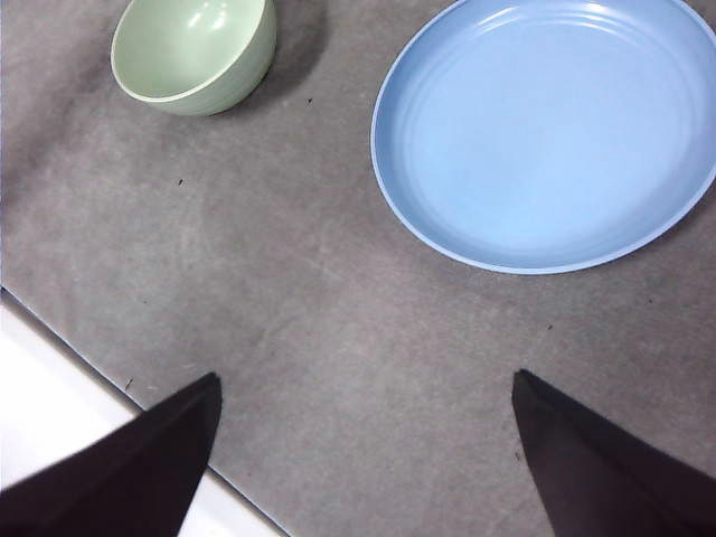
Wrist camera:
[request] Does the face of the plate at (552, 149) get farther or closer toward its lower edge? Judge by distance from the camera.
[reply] closer
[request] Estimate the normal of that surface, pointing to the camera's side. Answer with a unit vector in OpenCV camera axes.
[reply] (-0.34, -0.27, -0.90)
